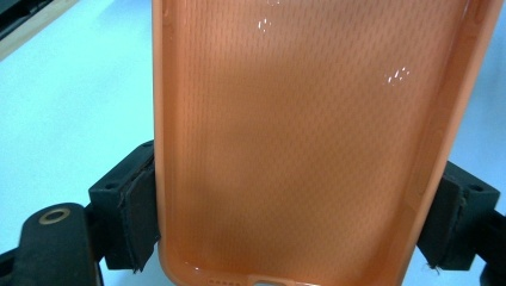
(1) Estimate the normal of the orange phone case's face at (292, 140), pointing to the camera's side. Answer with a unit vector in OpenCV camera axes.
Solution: (-0.11, 0.20, -0.97)
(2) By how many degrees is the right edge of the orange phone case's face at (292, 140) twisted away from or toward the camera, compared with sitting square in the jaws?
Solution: 6 deg toward
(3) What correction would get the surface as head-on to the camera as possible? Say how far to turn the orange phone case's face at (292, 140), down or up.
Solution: turn it 11 deg up
